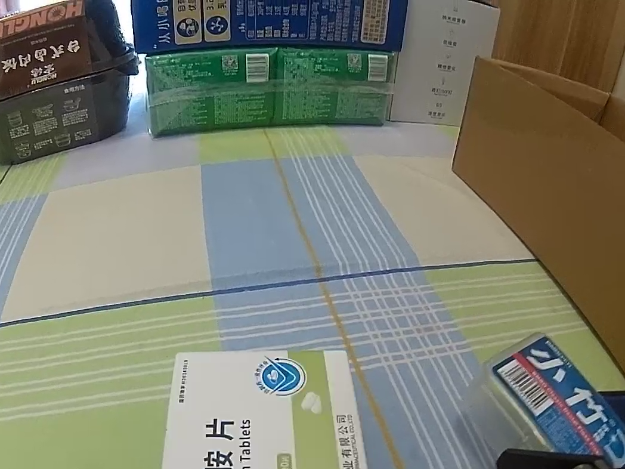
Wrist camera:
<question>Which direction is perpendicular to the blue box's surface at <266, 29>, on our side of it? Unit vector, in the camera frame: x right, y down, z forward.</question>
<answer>x=0.25, y=0.57, z=-0.78</answer>
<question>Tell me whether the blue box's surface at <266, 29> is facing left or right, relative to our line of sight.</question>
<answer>Right</answer>
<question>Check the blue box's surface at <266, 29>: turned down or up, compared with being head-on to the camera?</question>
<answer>Down</answer>
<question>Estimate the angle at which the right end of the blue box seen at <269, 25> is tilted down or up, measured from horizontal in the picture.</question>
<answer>2 degrees up</answer>
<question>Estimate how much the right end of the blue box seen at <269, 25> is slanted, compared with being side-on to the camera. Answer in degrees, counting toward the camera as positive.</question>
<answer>-11</answer>
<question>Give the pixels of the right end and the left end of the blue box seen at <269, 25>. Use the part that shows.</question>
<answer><406, 31> and <134, 40></answer>
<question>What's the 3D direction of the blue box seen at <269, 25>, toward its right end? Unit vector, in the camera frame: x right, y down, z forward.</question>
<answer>x=0.97, y=-0.10, z=0.24</answer>
